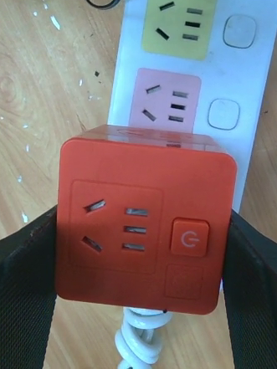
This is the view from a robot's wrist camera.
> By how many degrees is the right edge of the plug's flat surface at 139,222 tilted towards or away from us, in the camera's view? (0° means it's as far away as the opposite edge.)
Towards by 4 deg.
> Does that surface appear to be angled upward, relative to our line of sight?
No.
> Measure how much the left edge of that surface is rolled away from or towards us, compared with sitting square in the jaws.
Away by 1 deg.
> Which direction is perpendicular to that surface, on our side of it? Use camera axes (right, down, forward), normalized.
[-0.07, 0.22, -0.97]
